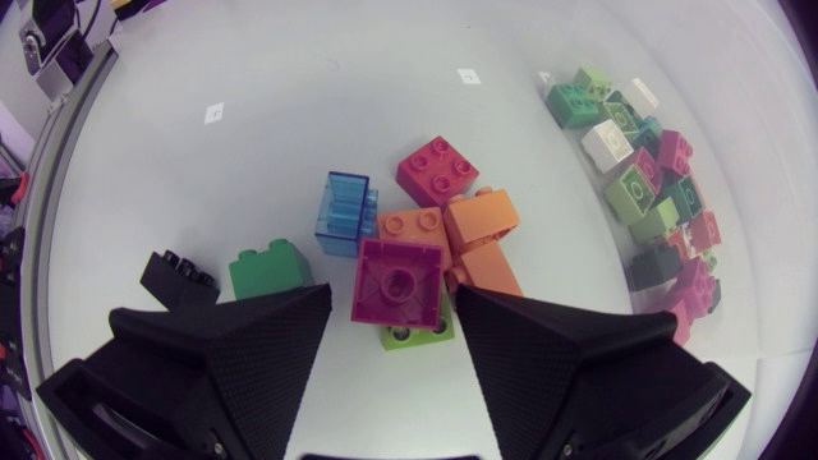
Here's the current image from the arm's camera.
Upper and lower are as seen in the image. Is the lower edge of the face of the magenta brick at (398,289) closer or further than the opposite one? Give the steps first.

Normal (right, down, forward): (0.04, -0.41, -0.91)
Result: closer

